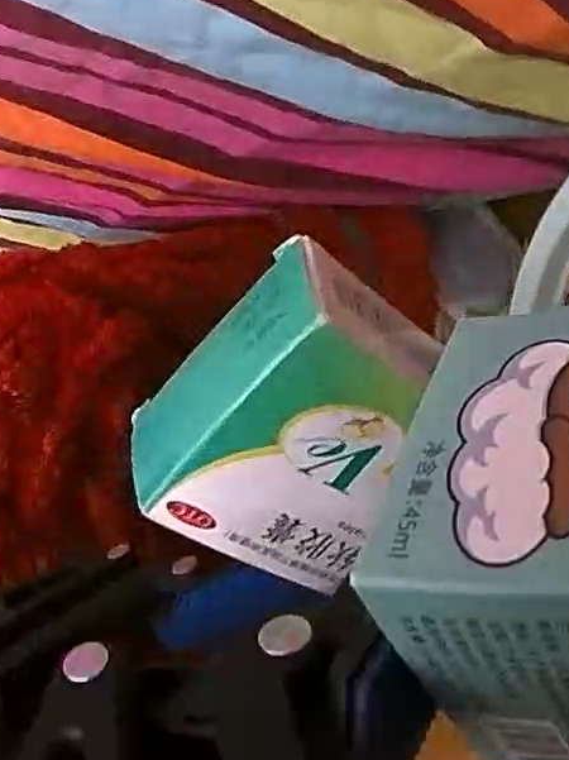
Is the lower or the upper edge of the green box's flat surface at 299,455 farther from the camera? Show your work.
Normal (right, down, forward): (0.11, 0.62, -0.78)
Result: lower

